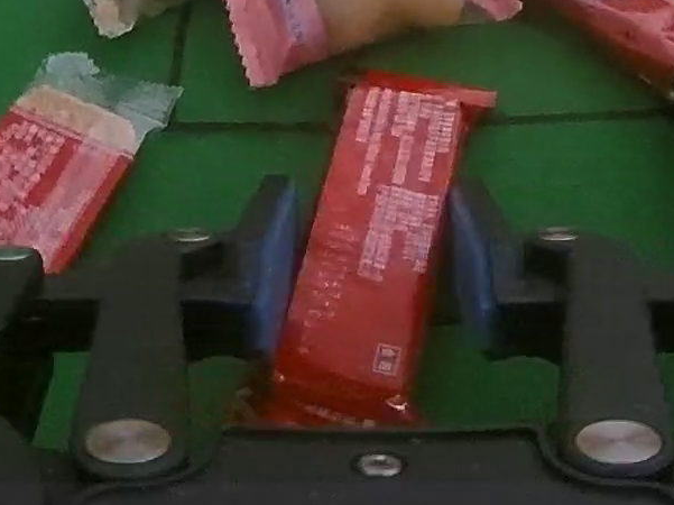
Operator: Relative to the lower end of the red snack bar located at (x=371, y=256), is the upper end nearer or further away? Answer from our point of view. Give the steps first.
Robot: Ends: upper (x=412, y=73); lower (x=328, y=437)
Axis, lower to upper (right, down, forward): x=0.21, y=-0.80, z=0.56
Result: further away
